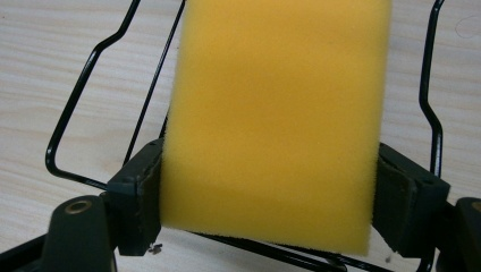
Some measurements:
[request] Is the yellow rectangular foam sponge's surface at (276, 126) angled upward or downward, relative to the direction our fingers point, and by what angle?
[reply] upward by 19 degrees
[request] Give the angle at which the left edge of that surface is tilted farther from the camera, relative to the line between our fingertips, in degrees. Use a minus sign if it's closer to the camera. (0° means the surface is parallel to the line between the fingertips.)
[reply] 3
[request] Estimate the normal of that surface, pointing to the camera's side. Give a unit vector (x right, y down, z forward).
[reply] (-0.04, -0.03, -1.00)
